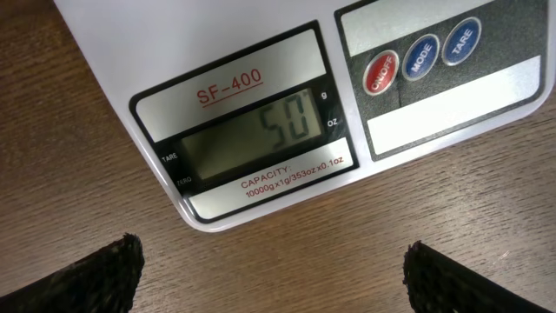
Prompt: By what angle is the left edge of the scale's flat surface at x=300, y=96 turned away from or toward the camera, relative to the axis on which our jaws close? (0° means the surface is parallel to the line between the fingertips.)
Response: 5 degrees toward the camera

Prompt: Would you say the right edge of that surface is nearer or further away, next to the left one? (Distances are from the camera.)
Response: Further away

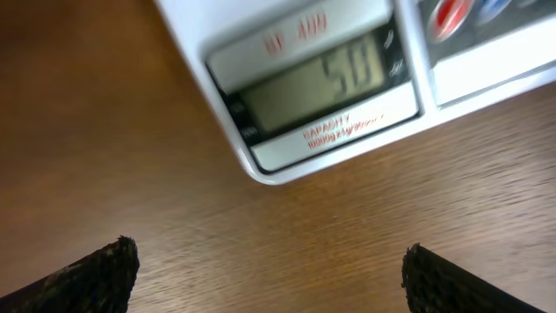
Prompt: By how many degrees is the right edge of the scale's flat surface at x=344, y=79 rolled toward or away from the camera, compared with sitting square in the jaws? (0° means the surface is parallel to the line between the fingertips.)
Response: 1 degree toward the camera

